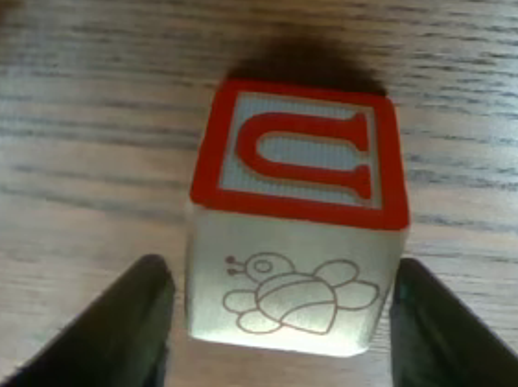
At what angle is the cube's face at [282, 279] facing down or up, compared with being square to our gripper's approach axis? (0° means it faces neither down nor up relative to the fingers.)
down by 1°

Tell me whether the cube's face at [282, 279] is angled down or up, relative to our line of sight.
down

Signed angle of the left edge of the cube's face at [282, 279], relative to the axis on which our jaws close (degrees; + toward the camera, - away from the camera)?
-3

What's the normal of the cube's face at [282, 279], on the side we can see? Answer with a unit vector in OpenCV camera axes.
(-0.08, 0.61, -0.79)

